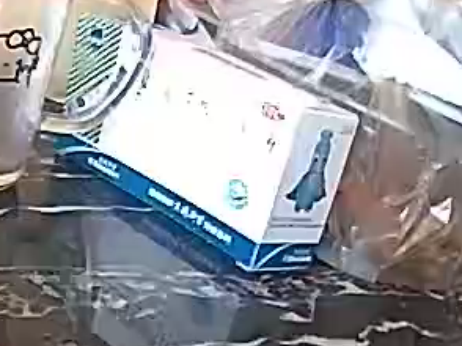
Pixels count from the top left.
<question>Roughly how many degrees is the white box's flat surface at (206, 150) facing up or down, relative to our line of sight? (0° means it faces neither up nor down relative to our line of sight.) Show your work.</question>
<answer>Normal (right, down, forward): [-0.62, 0.00, -0.78]
Result: Up by 1°.</answer>
